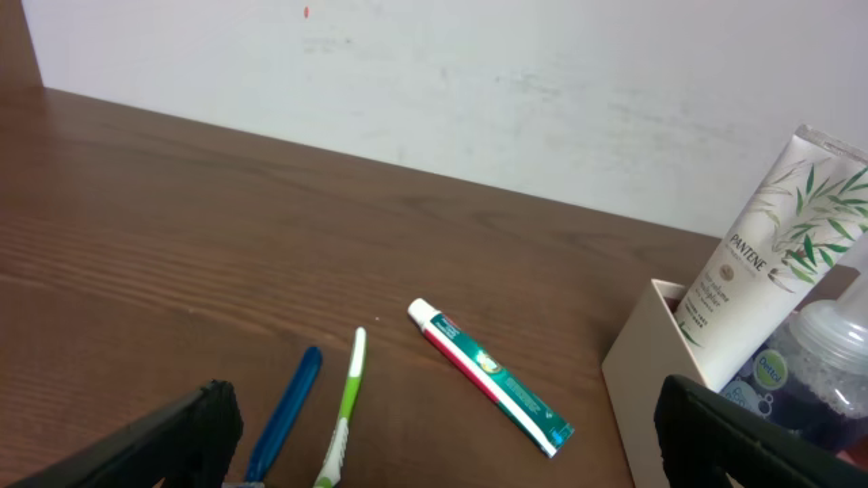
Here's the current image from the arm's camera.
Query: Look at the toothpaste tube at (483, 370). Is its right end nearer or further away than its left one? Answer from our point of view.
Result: nearer
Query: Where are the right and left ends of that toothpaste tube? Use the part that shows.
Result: (563, 444) and (412, 303)
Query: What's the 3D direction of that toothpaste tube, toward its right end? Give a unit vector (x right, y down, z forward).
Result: x=0.69, y=0.57, z=-0.46
